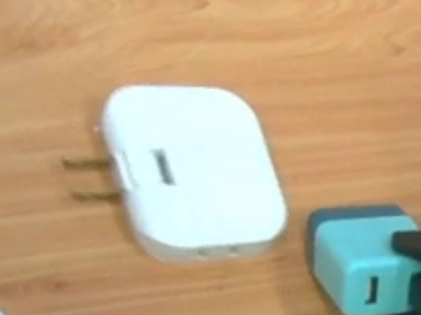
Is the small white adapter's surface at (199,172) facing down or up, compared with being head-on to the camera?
Up
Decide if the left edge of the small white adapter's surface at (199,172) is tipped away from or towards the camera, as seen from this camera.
Towards
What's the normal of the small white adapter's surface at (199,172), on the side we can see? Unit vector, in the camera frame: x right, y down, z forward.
(0.20, -0.49, -0.85)
